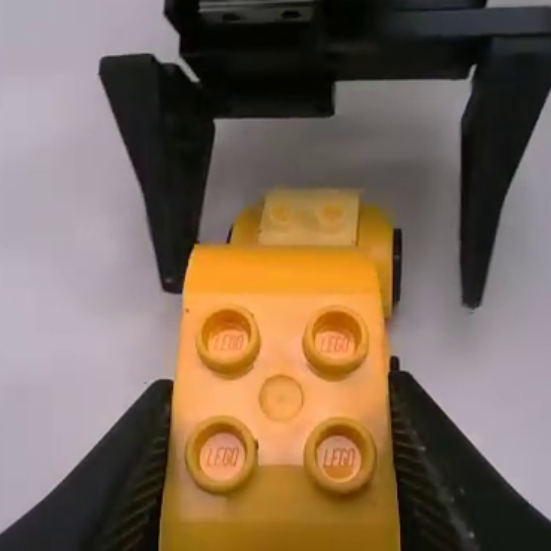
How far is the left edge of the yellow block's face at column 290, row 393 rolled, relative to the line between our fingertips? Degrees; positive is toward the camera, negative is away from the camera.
-2
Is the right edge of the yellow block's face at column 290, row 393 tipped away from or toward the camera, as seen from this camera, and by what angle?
2° toward the camera
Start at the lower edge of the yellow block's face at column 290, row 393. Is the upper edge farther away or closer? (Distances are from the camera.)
farther away
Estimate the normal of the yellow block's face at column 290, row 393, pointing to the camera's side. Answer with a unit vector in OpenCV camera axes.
x=-0.05, y=-0.40, z=-0.92
